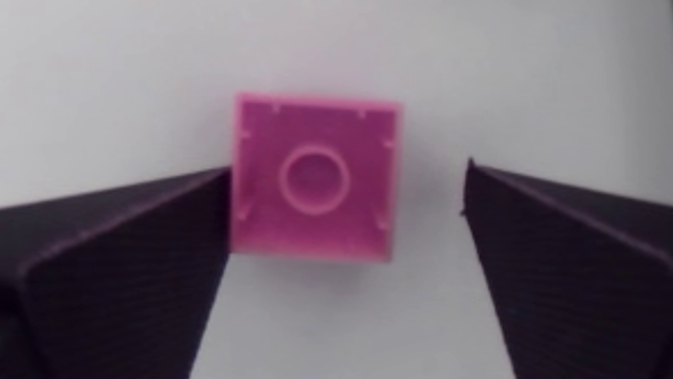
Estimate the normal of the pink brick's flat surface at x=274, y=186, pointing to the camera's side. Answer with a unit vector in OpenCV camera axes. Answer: x=0.01, y=0.18, z=-0.98
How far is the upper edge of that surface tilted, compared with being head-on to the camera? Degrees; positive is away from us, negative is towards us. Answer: -10
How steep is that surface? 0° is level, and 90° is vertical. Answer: 2°
